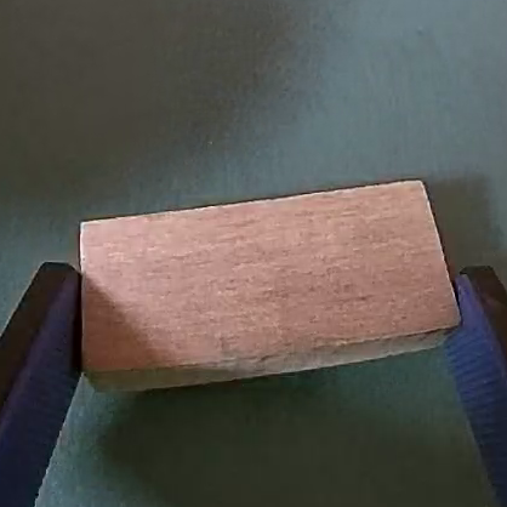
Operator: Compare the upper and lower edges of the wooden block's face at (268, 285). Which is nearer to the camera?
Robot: the lower edge
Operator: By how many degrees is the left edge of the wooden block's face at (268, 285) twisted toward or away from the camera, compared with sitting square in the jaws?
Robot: away from the camera by 3 degrees
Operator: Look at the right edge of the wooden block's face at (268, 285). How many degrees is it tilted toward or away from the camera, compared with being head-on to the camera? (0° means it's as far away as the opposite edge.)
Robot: toward the camera by 3 degrees
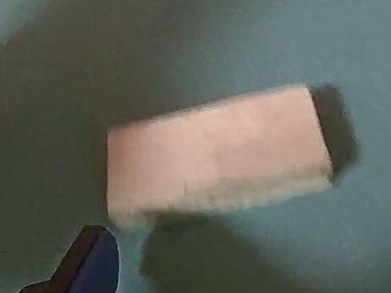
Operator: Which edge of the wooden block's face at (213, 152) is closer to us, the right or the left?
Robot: the right edge
